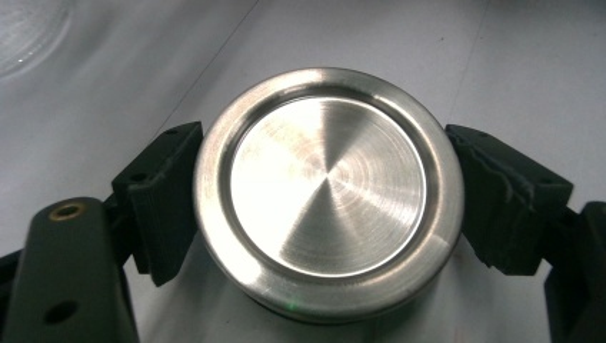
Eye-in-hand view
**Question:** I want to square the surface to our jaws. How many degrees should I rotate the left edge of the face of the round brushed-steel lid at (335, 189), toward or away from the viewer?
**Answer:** 0°

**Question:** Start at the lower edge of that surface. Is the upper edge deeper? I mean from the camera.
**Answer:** Yes

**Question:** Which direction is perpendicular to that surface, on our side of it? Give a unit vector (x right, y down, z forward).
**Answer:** (0.00, -0.37, -0.93)

